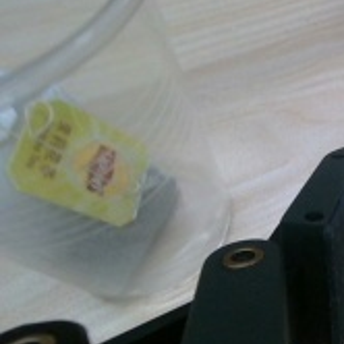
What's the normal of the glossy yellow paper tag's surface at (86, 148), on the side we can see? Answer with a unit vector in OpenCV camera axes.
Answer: x=0.60, y=0.60, z=-0.53
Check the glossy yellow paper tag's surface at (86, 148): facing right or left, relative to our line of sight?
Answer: Right
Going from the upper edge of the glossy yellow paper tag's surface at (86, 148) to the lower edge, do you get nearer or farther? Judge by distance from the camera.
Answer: Farther
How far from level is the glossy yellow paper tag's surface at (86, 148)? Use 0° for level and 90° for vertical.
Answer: 84°
